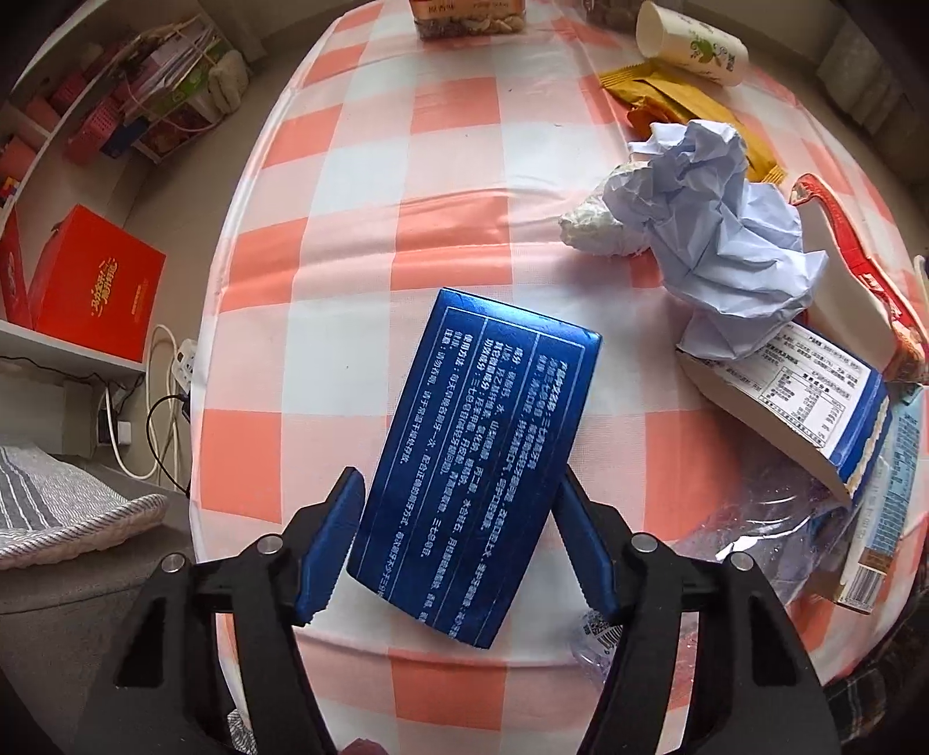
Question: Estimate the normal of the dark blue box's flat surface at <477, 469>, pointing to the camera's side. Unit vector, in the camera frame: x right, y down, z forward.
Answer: (-0.19, -0.18, -0.96)

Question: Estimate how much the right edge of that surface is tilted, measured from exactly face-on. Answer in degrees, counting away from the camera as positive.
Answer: -9

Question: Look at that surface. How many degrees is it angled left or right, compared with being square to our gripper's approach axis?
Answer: 14 degrees left.

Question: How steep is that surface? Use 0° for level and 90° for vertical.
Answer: 4 degrees.

